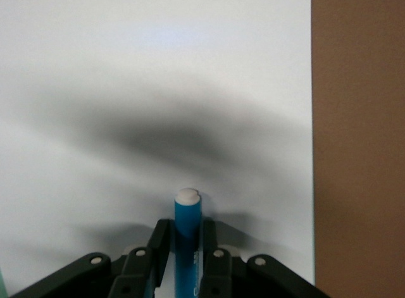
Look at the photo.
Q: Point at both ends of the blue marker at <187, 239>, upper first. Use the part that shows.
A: <187, 188> and <185, 297>
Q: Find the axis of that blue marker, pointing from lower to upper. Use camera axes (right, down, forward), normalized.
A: [0.03, -0.98, -0.19]
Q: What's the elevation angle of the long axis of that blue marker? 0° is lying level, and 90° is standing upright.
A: 0 degrees
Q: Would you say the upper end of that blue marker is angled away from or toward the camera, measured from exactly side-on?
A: toward
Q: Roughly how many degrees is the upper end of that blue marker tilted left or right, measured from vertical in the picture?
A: right by 1 degree
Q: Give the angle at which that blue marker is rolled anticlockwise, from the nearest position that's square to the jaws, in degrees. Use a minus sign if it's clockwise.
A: -2
